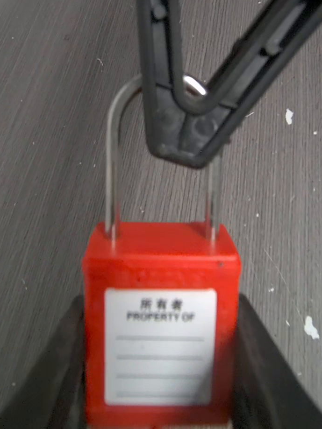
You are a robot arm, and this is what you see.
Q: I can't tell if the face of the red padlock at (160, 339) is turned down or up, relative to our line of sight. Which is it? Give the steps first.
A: Normal (right, down, forward): x=0.03, y=0.23, z=-0.97
Result: down
